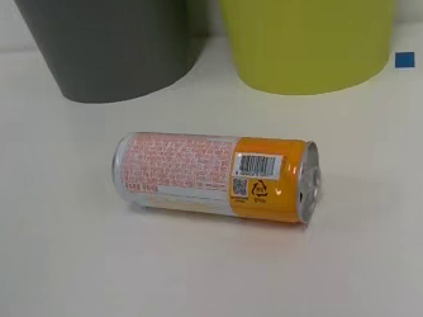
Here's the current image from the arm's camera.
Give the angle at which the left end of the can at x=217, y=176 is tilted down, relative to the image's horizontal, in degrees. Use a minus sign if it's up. -5
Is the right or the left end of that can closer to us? Right
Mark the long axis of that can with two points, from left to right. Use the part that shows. x=113, y=167 and x=319, y=185
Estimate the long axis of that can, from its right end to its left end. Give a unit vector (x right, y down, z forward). (-0.91, -0.07, 0.41)
